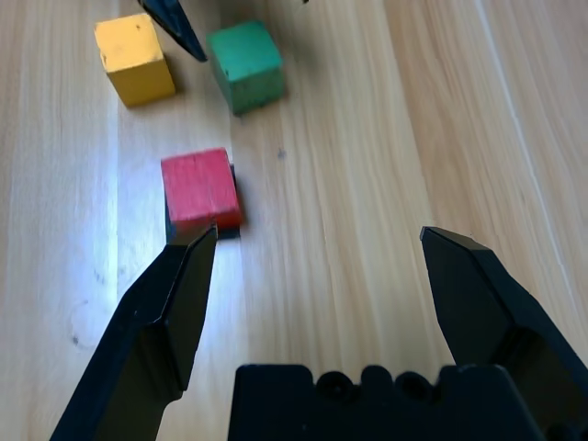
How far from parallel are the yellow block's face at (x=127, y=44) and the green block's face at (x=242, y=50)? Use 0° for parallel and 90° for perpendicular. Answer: 3 degrees.
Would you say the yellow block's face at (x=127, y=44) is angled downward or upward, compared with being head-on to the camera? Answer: Upward.
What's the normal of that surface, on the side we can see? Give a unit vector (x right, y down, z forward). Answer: (0.11, -0.24, -0.96)
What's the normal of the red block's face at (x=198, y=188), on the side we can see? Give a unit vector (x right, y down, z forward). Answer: (0.10, -0.30, -0.95)
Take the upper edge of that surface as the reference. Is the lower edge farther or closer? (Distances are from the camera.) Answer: Closer.
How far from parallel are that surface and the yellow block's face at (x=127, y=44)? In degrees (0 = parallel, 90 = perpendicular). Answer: 3 degrees.
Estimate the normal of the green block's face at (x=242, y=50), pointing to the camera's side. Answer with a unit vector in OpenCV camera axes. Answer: (0.11, -0.30, -0.95)
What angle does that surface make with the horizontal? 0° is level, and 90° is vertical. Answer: 2 degrees.
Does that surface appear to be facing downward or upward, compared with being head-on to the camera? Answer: Upward.
